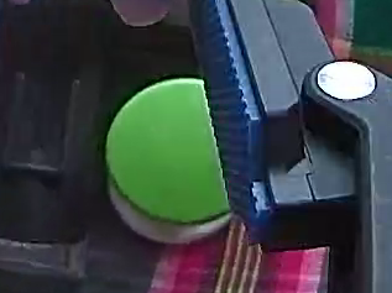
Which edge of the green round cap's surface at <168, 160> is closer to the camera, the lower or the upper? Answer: lower
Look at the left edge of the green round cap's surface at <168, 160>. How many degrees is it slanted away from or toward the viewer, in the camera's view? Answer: 3° toward
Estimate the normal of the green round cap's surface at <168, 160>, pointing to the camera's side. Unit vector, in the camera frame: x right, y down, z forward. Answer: [0.08, -0.25, -0.96]
